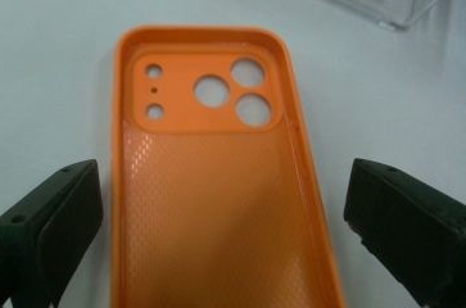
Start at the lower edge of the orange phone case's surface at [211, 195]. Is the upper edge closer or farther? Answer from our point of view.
Farther
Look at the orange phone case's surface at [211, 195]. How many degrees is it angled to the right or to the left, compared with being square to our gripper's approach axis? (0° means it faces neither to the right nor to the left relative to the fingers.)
8 deg right
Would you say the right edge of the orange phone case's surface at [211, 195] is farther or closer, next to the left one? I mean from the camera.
Farther
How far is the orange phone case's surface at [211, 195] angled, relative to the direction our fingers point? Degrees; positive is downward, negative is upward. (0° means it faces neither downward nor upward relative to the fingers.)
-37
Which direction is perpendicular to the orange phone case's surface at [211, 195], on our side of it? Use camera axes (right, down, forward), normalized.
x=0.24, y=-0.33, z=-0.91
